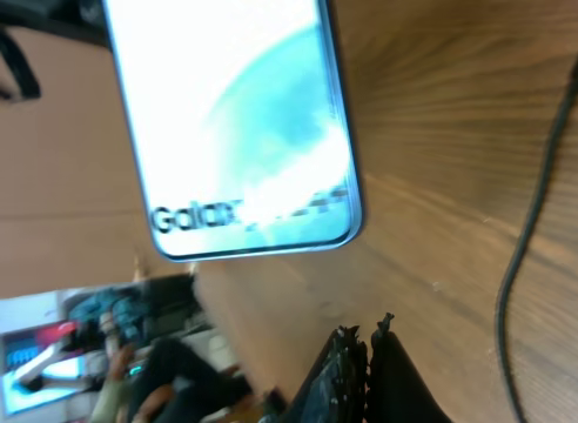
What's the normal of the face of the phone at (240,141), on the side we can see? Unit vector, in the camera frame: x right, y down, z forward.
(-0.54, 0.15, -0.83)
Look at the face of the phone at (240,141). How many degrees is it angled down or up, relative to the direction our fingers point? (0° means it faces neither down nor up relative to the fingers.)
15° up
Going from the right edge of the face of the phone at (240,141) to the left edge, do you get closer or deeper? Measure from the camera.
Deeper
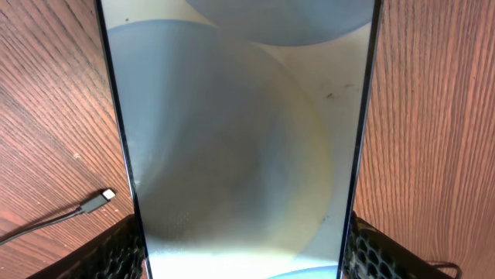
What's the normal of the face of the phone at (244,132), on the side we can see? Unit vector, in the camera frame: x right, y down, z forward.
(0.00, 0.33, -0.94)
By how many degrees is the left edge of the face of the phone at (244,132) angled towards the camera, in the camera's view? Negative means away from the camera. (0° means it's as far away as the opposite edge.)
0
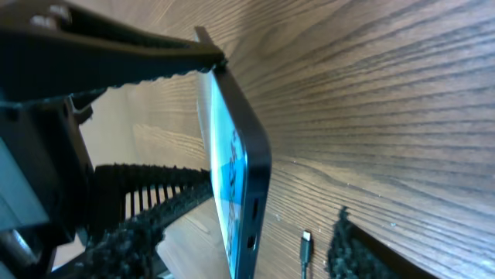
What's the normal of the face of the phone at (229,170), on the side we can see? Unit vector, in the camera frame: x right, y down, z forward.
(-0.96, 0.09, -0.26)
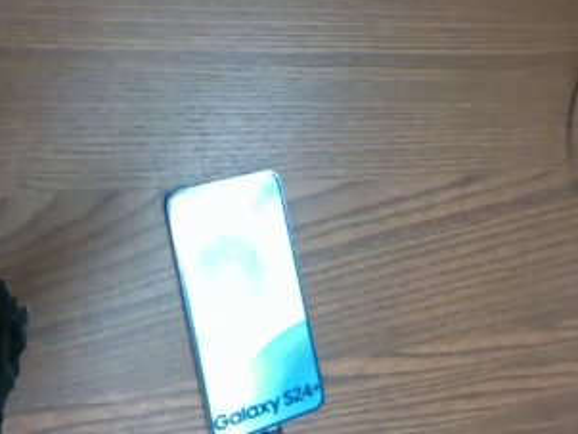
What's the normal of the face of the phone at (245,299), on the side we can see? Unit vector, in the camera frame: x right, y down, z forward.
(0.29, 0.04, -0.96)
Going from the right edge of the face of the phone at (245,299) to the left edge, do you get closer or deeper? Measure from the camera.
Closer
